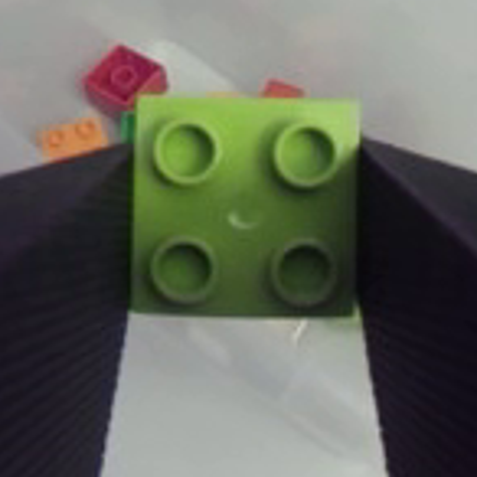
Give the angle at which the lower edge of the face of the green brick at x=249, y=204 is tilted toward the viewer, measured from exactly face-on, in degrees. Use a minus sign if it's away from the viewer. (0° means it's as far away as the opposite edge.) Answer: -7
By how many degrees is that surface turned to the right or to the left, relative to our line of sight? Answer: 3° right.
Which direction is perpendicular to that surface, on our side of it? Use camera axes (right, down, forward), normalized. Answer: x=0.03, y=0.17, z=-0.98
